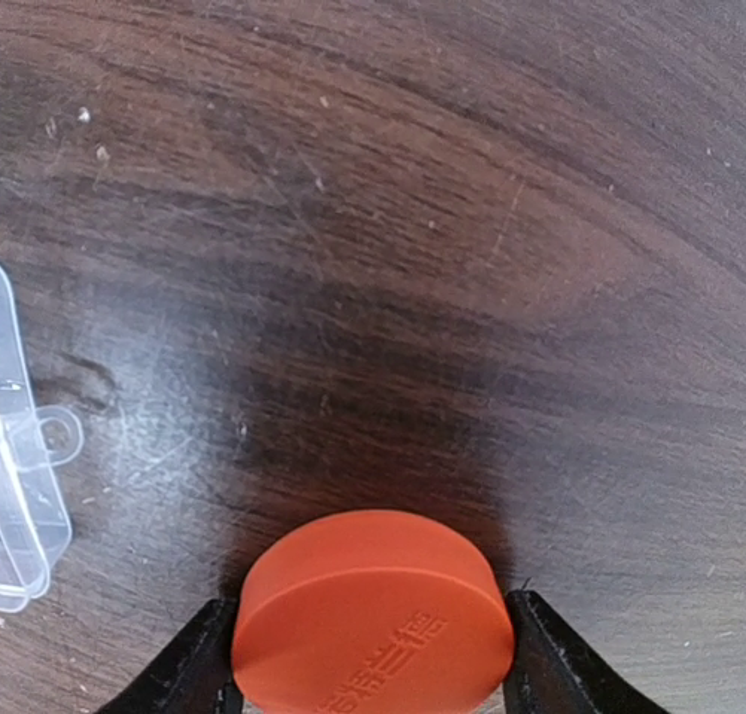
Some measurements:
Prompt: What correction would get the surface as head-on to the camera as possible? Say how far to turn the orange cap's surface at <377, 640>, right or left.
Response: Turn it left by 7 deg.

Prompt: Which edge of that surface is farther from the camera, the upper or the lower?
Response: Lower.

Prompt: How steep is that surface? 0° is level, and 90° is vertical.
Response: 3 deg.

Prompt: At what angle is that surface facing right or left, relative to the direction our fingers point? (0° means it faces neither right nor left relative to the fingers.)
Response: Right by 4 deg.

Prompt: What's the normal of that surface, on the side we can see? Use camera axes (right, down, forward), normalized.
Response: [0.08, 0.20, -0.98]

